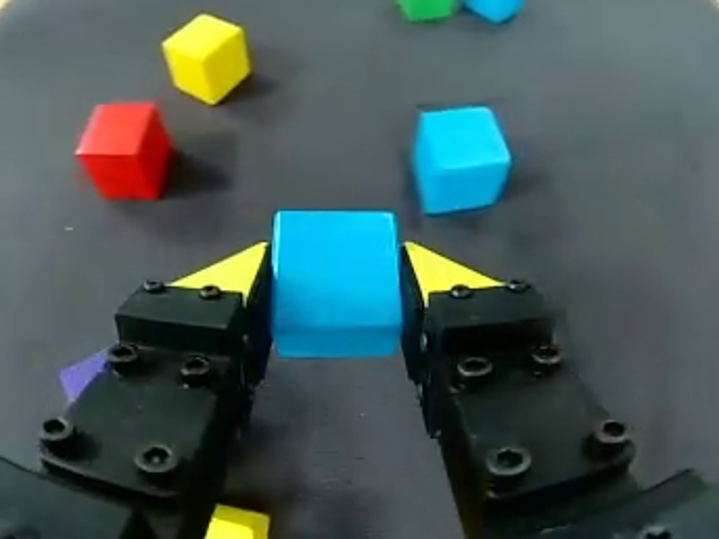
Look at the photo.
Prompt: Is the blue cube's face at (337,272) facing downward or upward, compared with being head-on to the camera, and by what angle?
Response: upward by 22°

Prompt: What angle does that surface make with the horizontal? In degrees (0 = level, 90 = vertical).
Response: 2°

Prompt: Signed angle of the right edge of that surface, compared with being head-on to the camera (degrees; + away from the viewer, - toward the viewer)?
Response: 0

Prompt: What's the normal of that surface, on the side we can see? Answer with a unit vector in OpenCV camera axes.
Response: x=0.04, y=-0.38, z=-0.92

